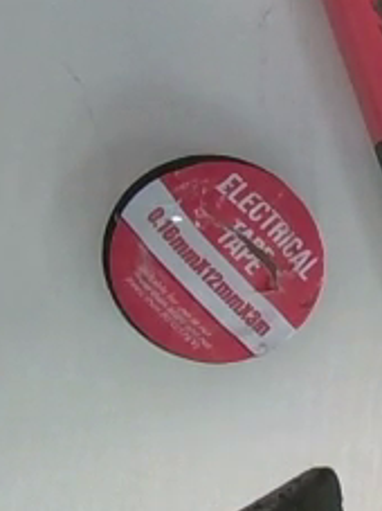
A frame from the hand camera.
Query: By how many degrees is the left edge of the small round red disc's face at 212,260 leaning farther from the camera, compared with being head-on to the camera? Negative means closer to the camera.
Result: -5
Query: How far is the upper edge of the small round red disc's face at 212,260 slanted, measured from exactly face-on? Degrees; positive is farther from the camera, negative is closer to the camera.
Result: 0
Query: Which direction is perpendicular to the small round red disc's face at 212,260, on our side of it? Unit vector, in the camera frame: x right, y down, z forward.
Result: (0.07, -0.01, -1.00)
